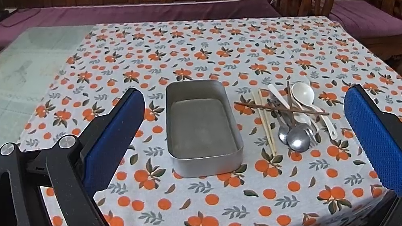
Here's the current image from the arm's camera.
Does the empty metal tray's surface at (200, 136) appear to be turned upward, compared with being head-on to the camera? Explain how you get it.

Normal (right, down, forward): (-0.04, -0.72, -0.69)
Result: yes

